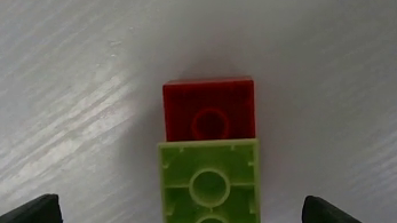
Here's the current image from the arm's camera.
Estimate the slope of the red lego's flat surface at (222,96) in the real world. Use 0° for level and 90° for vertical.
3 deg
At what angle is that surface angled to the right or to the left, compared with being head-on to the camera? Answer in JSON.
{"direction": "left", "degrees": 2}
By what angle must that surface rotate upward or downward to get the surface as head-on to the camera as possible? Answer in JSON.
{"turn": "up", "degrees": 4}
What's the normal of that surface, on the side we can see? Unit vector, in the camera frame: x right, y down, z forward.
[-0.09, 0.10, -0.99]
